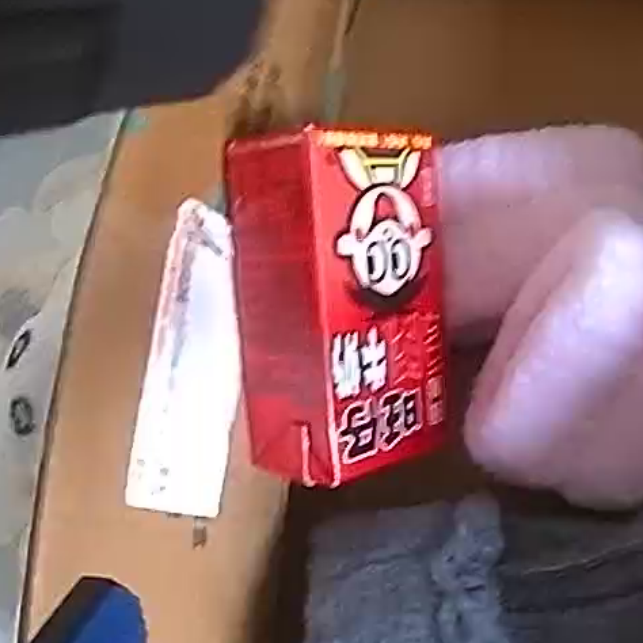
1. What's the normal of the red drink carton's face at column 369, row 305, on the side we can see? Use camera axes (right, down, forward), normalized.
(0.67, 0.02, -0.74)
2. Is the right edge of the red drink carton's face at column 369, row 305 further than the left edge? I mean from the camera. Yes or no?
yes
